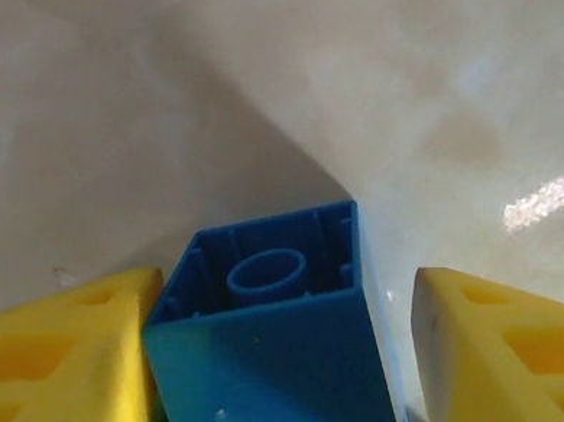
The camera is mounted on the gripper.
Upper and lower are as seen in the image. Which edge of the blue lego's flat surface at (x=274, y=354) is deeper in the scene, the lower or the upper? lower
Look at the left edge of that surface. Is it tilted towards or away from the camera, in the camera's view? away
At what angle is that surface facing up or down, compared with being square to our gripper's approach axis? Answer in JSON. {"direction": "up", "degrees": 16}
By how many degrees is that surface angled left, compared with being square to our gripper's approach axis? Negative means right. 8
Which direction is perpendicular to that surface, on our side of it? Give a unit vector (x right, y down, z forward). x=-0.13, y=0.38, z=-0.91
